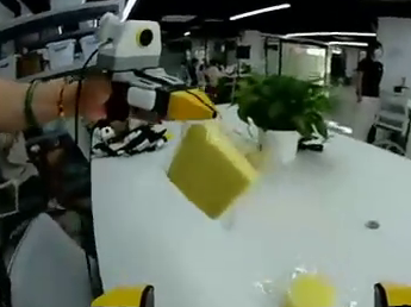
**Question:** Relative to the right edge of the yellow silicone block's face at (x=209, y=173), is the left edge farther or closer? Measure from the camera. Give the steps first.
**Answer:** Normal (right, down, forward): (-0.53, 0.11, -0.84)
Result: Farther.

